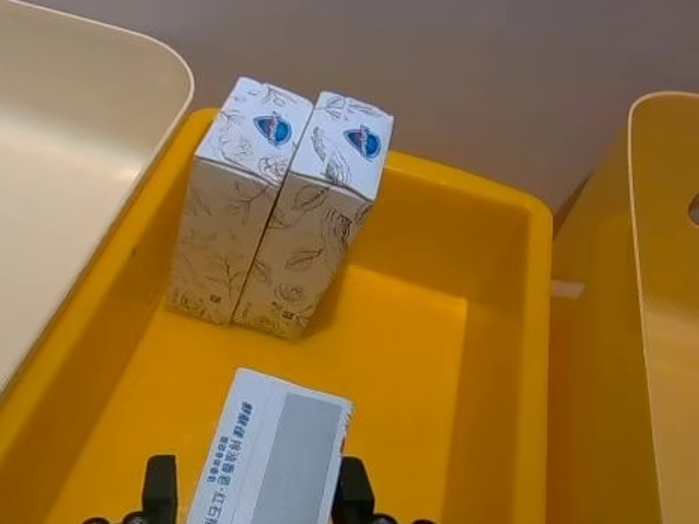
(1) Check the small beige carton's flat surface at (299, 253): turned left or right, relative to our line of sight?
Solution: Left
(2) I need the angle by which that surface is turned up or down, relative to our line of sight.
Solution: 42 degrees down
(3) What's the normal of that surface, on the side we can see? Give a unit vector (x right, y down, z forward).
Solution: (-0.14, 0.67, -0.73)
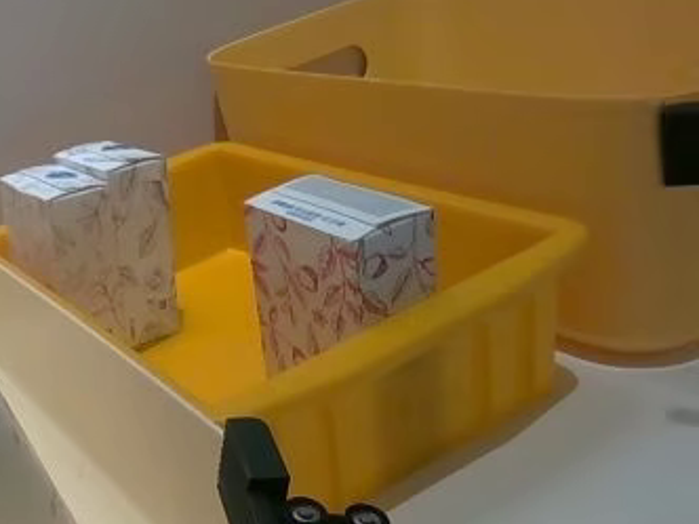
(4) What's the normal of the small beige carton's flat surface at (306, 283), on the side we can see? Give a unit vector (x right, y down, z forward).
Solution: (-0.73, 0.37, -0.57)
